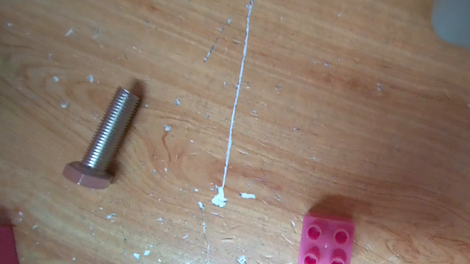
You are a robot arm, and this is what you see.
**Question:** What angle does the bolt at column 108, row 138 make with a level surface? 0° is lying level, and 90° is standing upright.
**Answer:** 5 degrees

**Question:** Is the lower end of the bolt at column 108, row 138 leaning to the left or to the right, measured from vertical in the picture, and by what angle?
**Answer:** left by 26 degrees

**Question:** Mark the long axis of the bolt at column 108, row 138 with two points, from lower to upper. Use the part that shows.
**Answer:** column 84, row 186 and column 131, row 92

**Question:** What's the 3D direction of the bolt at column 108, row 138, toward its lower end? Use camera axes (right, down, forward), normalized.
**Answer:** [-0.48, 0.88, -0.06]

